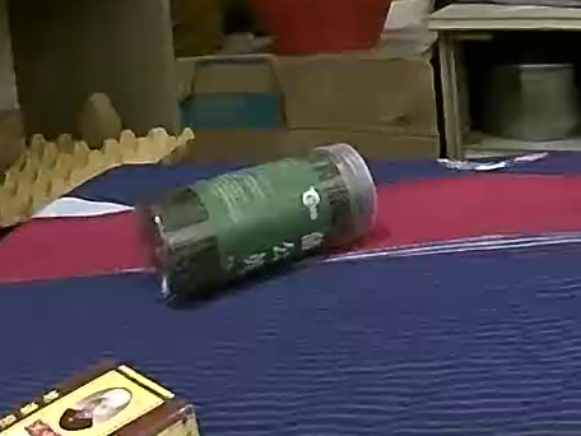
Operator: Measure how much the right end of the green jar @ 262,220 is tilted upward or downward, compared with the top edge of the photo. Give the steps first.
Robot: Ends: right 374,182; left 150,260
Result: Up by 19°
